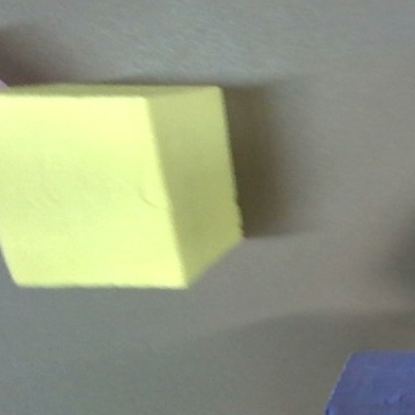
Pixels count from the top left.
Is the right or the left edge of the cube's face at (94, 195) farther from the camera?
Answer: Left.
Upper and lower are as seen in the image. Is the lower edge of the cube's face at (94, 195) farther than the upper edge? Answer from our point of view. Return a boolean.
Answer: True
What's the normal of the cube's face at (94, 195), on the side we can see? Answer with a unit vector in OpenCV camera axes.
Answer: (-0.37, 0.28, -0.89)
